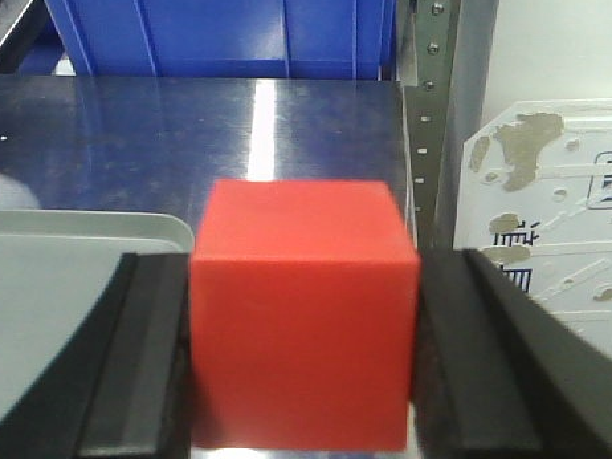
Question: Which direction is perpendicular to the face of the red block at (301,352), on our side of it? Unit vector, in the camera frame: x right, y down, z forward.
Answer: [0.08, 0.56, -0.82]

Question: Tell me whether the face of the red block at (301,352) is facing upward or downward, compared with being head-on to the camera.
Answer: Down.

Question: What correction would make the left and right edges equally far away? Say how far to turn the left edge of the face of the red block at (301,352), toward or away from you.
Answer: Turn it away from me by 6 deg.

